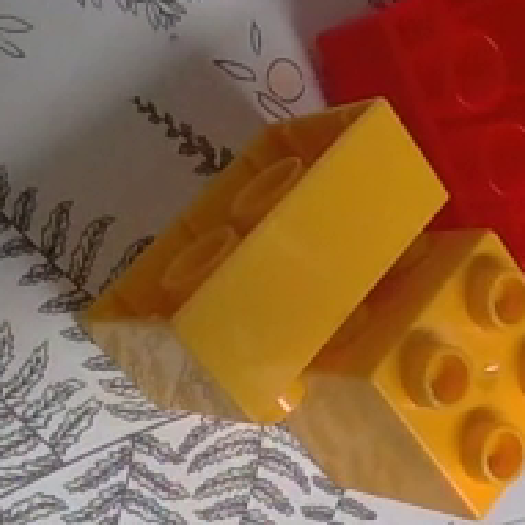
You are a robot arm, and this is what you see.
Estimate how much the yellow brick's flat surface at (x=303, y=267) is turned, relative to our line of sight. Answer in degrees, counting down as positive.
-3
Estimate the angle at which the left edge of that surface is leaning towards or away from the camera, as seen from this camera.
32 deg towards
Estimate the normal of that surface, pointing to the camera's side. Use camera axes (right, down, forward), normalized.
[0.49, -0.04, -0.87]
